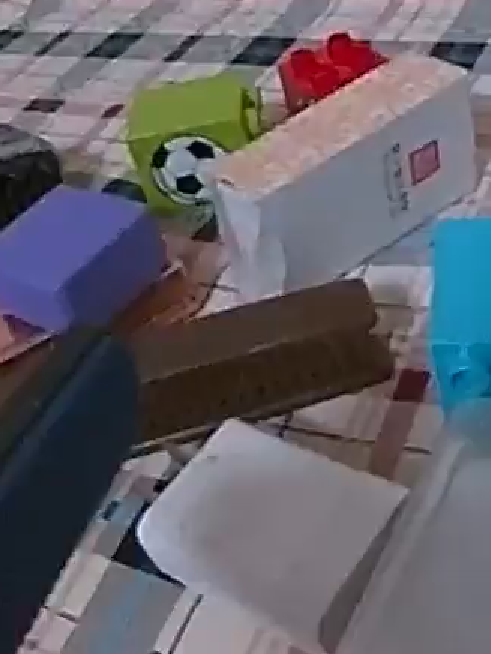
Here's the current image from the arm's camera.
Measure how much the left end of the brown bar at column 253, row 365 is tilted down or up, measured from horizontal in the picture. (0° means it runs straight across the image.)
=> down by 15 degrees
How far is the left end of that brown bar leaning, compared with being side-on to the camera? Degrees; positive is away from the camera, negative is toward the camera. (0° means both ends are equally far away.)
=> 4
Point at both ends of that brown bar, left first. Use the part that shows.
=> column 120, row 400 and column 385, row 327
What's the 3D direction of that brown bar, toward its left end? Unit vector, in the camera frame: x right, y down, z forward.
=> (-0.96, 0.28, 0.07)
